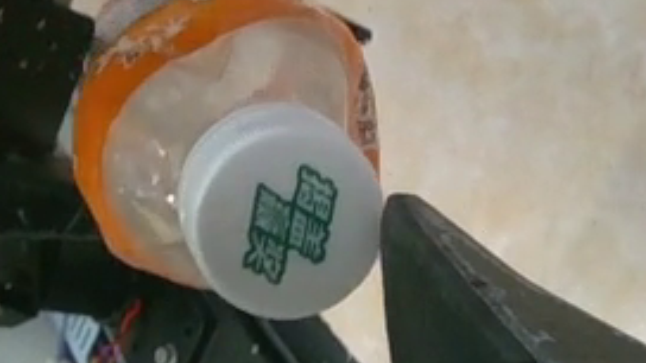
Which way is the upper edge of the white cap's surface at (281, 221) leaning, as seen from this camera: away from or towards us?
Towards us.

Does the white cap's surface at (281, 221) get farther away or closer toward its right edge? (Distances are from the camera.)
Farther away.

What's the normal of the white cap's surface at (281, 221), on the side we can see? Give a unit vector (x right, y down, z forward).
[0.21, 0.21, -0.96]

